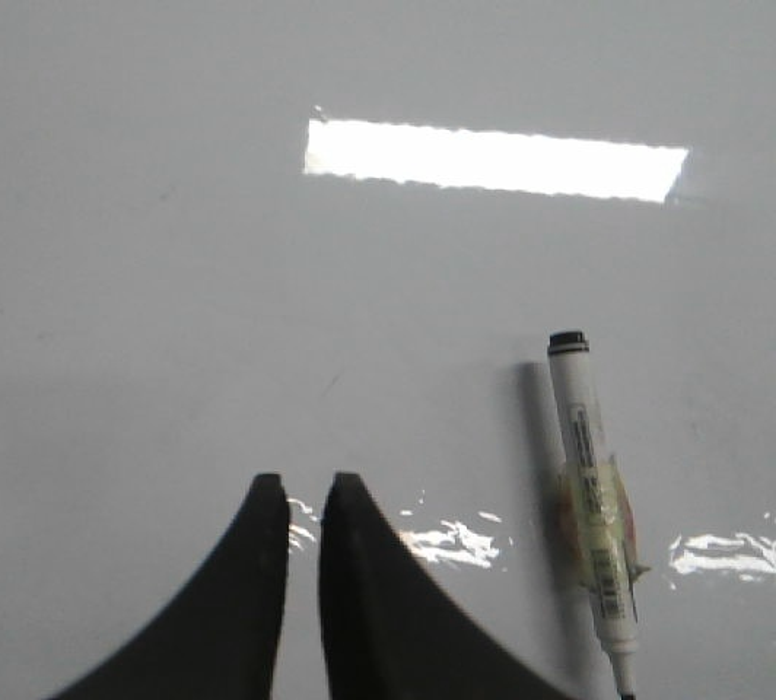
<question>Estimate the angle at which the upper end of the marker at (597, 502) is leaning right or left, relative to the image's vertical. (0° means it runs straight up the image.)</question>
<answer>10 deg left</answer>
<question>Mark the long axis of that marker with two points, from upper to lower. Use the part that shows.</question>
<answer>(567, 331) and (630, 699)</answer>
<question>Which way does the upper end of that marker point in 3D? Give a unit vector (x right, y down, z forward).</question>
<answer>[-0.12, -0.99, 0.12]</answer>
